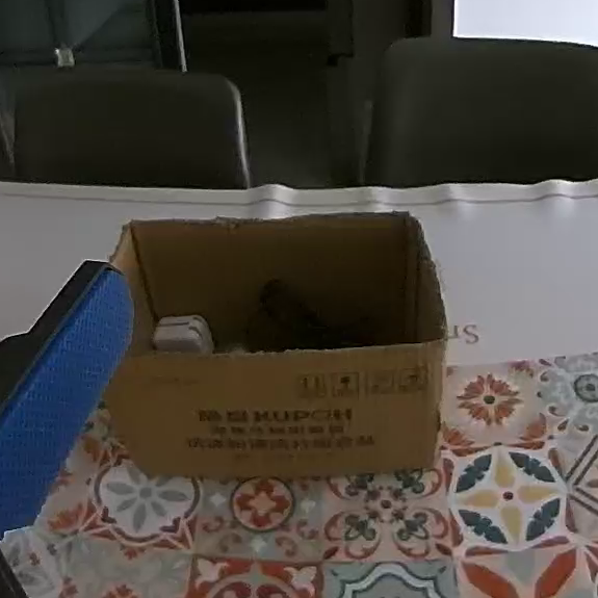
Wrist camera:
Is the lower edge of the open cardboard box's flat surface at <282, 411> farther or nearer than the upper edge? farther
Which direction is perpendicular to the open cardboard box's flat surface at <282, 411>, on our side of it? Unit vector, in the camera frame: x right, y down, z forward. (-0.02, 0.68, -0.74)
